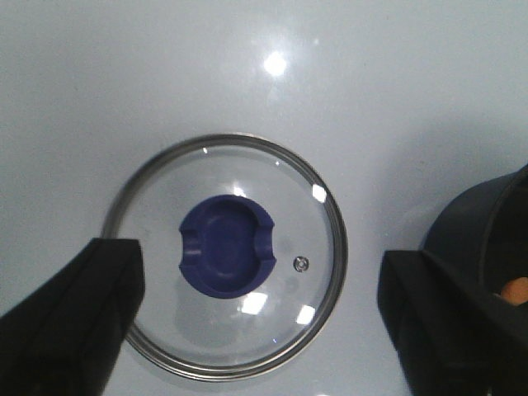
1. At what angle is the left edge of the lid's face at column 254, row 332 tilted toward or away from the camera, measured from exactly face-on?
4 deg toward
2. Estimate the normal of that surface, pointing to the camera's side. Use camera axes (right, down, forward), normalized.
x=0.08, y=-0.17, z=-0.98
